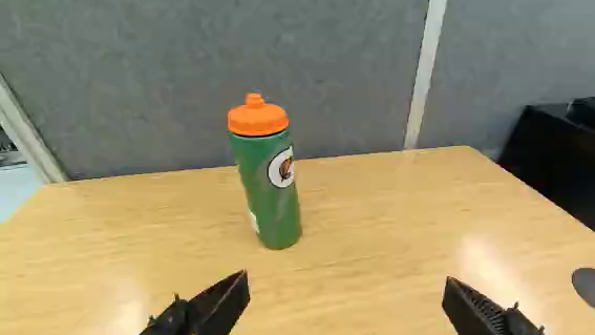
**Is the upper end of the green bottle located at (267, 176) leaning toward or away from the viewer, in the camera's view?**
Toward the viewer

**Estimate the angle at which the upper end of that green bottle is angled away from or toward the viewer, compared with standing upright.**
Away from the viewer by 2°

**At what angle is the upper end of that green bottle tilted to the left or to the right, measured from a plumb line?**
To the right by 1°

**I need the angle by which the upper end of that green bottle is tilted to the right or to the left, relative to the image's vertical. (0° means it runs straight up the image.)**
To the left by 10°

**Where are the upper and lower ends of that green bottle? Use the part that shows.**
(252, 93) and (281, 248)

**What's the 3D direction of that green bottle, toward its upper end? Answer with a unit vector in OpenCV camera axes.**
[-0.07, -0.90, -0.44]

